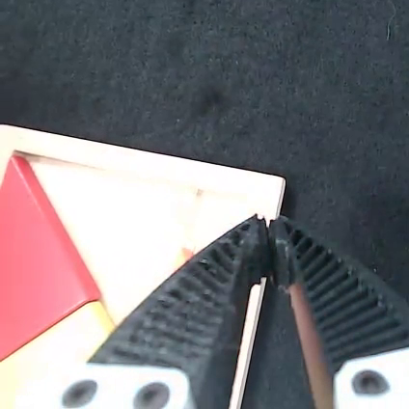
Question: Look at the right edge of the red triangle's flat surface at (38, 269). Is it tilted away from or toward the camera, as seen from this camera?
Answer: Toward the camera

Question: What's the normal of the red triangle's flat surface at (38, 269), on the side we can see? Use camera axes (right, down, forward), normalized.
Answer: x=-0.27, y=-0.12, z=-0.96

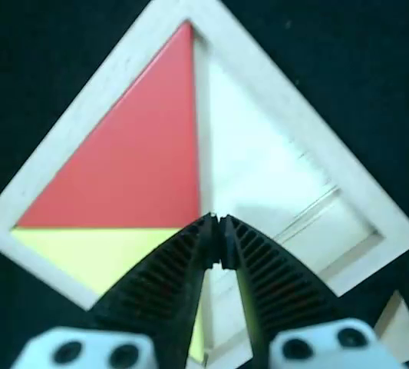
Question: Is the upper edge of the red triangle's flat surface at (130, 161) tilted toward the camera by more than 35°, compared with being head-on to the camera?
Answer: No

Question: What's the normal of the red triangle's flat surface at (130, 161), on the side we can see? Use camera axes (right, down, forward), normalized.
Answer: x=-0.09, y=0.43, z=-0.90

